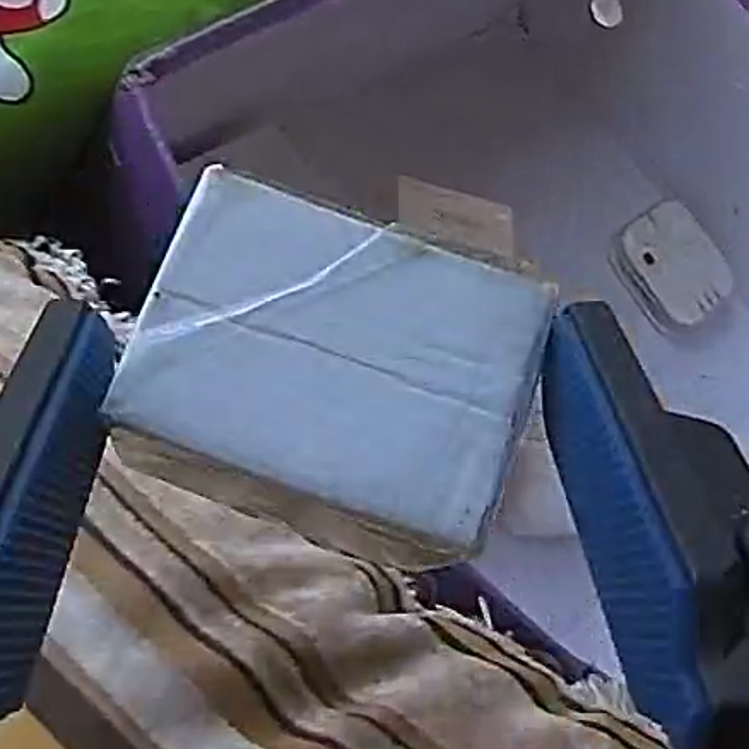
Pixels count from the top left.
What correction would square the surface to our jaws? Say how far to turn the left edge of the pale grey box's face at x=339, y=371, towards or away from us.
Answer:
Turn it away from us by 4°.
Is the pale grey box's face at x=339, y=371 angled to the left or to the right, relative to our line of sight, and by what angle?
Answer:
Right by 6°.
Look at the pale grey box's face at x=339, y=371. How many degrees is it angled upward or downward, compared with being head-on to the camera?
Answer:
Up by 16°.
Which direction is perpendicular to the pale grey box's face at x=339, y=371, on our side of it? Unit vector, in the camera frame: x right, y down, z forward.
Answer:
[0.13, -0.27, -0.95]
